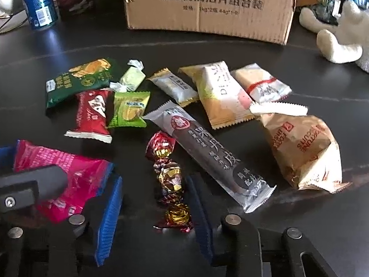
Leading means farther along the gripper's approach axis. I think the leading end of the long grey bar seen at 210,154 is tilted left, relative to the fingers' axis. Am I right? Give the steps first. Ends: left 155,103; right 263,204
Axis, right to left (right, down, forward): [-0.65, -0.62, 0.44]
Fingers: [-0.14, -0.33, 0.93]
Result: Yes.
